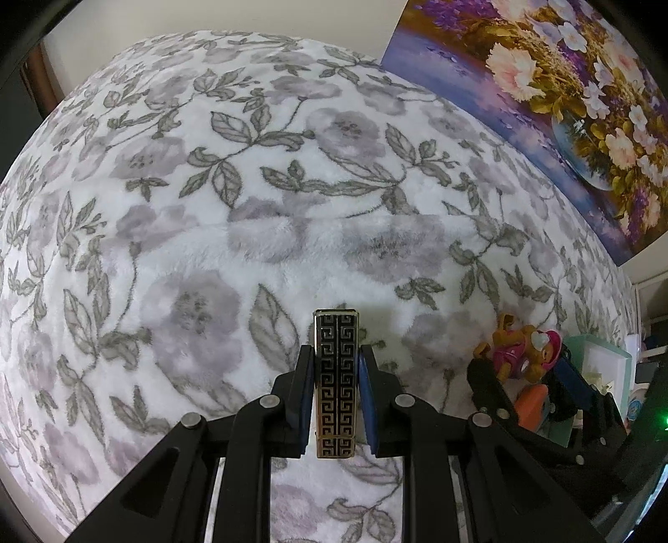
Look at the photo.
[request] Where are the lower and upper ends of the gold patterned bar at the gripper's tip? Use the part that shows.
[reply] (339, 458) and (332, 309)
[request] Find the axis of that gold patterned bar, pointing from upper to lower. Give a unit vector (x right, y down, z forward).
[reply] x=0.04, y=1.00, z=-0.01
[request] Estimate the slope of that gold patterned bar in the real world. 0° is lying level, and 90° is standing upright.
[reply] 16 degrees
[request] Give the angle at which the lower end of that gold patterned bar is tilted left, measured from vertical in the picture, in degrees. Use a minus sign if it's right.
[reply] -3
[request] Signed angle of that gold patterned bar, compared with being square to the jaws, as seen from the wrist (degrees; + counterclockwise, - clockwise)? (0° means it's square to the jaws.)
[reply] 3
